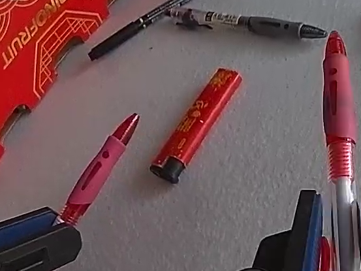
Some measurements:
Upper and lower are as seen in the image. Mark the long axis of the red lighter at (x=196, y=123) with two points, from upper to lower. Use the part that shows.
(x=233, y=69) and (x=160, y=177)
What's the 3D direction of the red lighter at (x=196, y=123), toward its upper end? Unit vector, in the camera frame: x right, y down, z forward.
x=0.54, y=-0.77, z=0.35
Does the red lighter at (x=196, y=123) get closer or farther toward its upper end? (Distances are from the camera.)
Farther.
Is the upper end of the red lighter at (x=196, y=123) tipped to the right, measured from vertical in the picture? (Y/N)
Y
